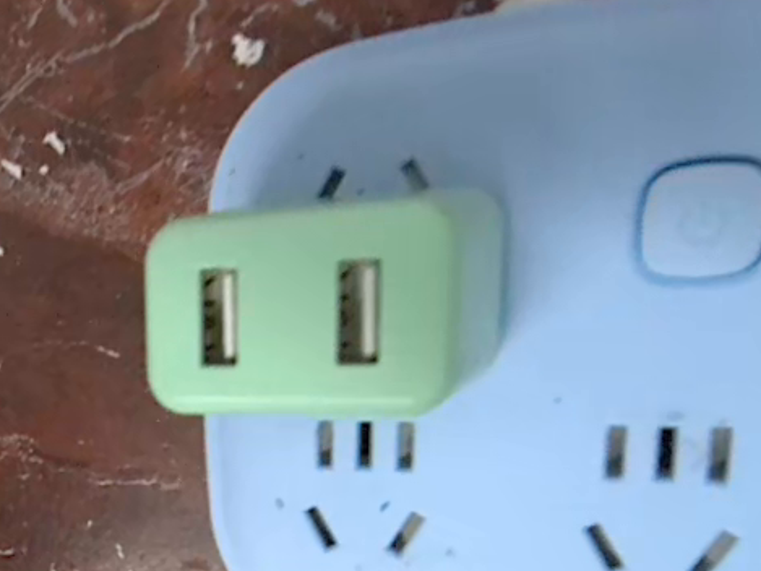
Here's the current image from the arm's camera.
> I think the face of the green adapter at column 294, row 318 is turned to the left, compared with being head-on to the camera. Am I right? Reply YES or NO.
YES
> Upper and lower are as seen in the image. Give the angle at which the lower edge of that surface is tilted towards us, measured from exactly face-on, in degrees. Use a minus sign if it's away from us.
-5
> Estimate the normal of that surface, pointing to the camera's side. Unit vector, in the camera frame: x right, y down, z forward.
x=-0.19, y=0.05, z=-0.98
